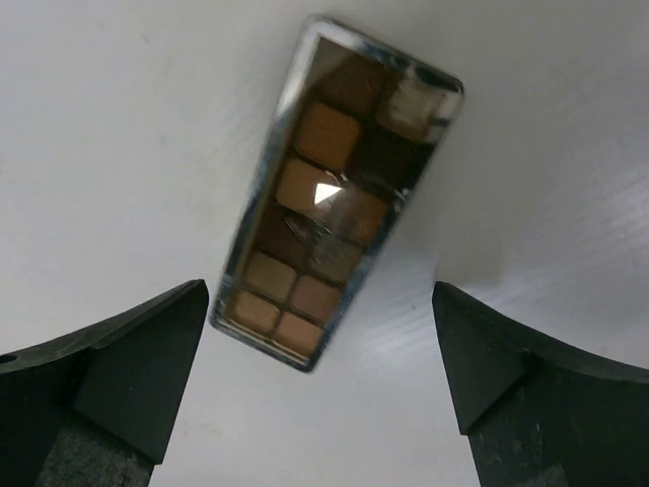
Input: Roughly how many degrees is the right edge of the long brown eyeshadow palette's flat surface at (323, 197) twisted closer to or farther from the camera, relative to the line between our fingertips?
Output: closer by 12 degrees
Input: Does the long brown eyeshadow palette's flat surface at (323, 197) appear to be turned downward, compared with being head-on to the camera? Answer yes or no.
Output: yes
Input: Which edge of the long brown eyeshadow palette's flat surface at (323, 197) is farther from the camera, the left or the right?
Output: left
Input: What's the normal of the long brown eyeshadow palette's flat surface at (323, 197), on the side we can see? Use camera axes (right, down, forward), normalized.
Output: [-0.24, 0.41, -0.88]
